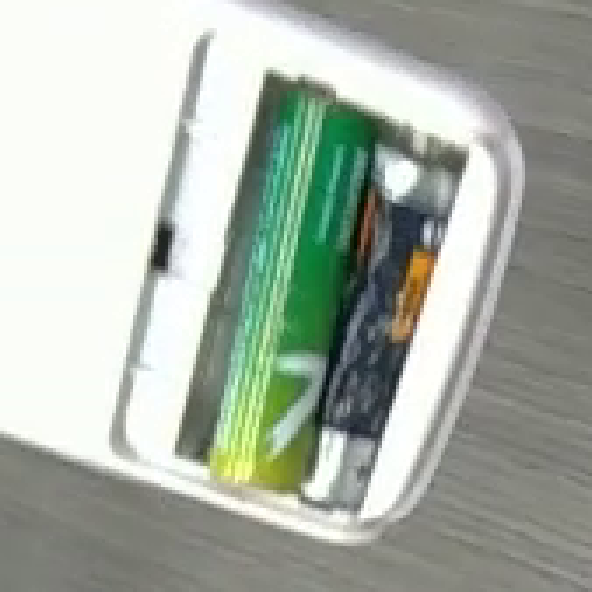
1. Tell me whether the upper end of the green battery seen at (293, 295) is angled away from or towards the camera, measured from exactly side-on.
Towards
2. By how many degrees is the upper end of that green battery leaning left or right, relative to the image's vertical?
Right by 11°
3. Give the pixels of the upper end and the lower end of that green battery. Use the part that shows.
(334, 94) and (254, 487)
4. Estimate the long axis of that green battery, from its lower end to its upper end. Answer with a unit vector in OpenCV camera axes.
x=0.23, y=-0.95, z=-0.22
